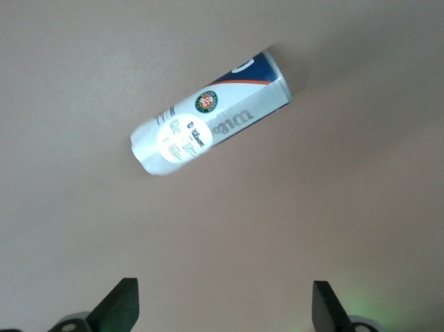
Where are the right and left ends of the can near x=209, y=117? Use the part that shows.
x=282, y=74 and x=138, y=160
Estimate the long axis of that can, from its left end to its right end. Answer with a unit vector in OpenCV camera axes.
x=0.85, y=-0.49, z=-0.19
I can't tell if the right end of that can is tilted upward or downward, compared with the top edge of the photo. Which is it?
up
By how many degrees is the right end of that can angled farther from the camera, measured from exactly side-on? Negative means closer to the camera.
-9
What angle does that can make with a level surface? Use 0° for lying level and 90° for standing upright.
0 degrees
